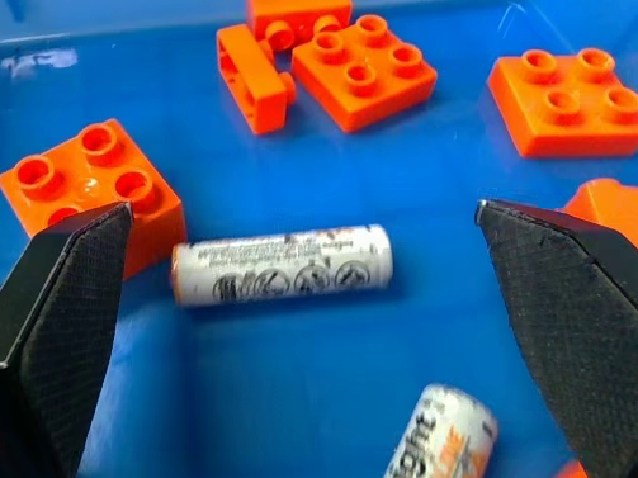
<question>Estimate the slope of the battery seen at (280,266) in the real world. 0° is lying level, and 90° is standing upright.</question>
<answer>1 degree</answer>
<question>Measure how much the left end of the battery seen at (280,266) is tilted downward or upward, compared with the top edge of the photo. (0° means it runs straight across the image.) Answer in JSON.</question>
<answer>{"direction": "down", "degrees": 8}</answer>
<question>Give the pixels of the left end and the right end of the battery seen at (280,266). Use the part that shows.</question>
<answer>(171,280) and (391,251)</answer>
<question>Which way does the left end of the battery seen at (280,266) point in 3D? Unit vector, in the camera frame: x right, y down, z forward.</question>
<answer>[-0.97, 0.14, -0.21]</answer>
